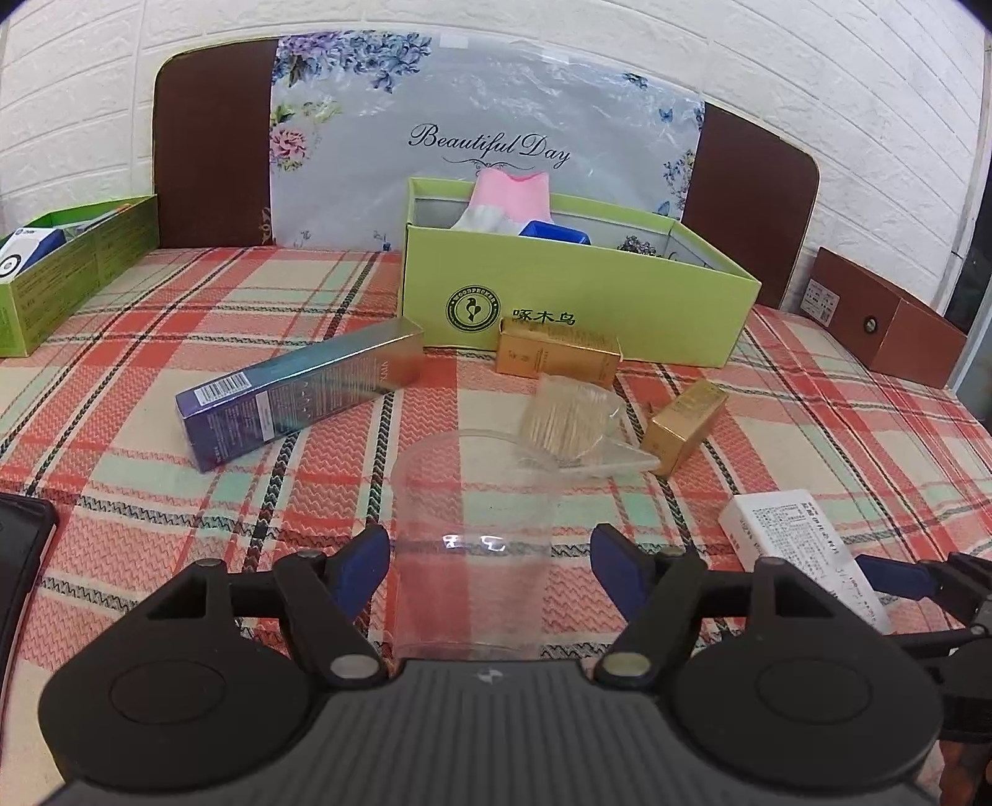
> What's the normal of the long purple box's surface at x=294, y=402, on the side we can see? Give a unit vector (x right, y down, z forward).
x=0.70, y=0.51, z=-0.49
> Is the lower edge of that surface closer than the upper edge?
No
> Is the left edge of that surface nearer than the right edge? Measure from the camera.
Yes
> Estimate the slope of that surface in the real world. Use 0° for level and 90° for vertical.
90°
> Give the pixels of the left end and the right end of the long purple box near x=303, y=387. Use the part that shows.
x=185, y=436 and x=425, y=343
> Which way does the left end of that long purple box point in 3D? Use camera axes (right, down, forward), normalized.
x=-0.69, y=0.34, z=-0.64
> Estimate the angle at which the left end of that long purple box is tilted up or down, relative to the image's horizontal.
21° down
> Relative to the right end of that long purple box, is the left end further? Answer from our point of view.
No
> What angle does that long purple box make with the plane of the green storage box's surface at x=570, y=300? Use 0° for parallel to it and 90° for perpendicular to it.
36°
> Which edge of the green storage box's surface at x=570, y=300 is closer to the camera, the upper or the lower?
The upper edge
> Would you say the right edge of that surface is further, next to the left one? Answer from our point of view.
Yes
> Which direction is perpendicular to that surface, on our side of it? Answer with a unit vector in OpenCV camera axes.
x=0.15, y=0.64, z=-0.76
